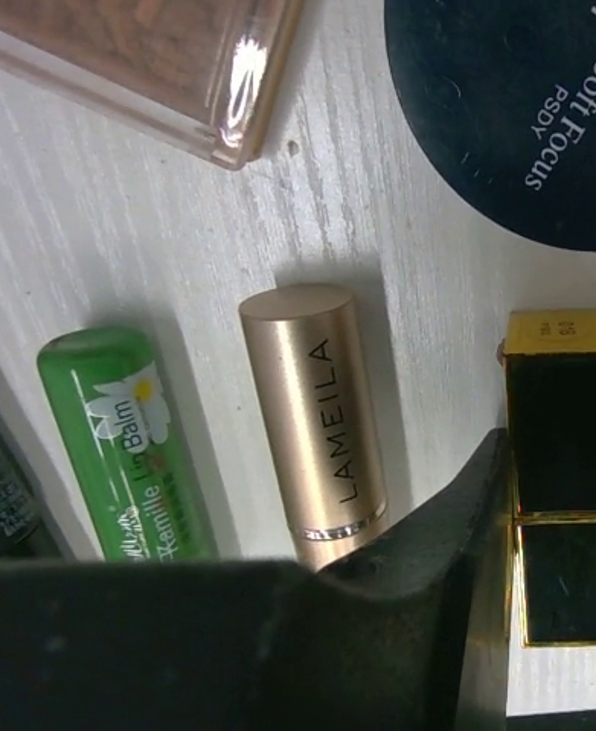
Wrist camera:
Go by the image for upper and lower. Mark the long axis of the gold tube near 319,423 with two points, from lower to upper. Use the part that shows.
344,562 and 295,285

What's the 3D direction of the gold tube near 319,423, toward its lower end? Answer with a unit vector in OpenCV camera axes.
(0.16, 0.92, 0.35)

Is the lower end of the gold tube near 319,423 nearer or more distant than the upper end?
More distant.

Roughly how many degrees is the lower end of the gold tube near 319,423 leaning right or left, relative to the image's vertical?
10 deg right.

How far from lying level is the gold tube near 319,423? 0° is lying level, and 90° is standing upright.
2 deg.

